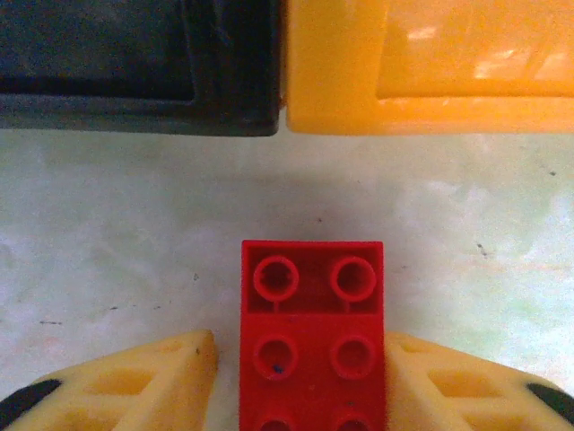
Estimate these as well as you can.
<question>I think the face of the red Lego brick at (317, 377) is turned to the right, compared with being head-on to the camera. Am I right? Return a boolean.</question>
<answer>True</answer>
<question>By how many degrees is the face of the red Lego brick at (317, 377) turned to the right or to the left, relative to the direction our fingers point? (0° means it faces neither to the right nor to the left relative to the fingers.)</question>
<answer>To the right by 7 deg.</answer>
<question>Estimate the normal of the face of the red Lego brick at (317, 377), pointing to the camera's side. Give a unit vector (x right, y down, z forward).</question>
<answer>x=0.08, y=-0.05, z=-1.00</answer>
